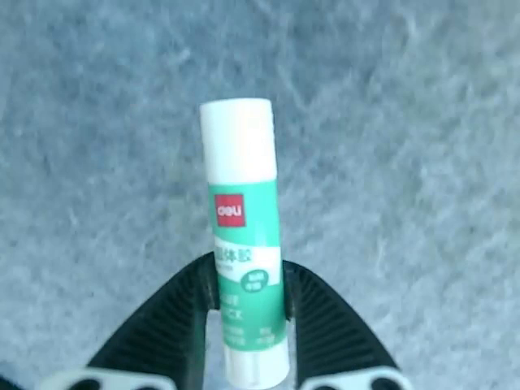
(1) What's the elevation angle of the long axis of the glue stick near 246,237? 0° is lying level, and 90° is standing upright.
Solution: 15°
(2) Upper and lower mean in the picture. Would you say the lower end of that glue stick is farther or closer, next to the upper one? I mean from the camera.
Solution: farther
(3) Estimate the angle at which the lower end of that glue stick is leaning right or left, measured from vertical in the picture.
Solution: 5° right
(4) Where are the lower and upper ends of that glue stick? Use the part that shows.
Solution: 260,388 and 233,99
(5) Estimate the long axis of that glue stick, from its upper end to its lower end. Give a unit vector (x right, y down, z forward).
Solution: x=0.09, y=0.99, z=0.13
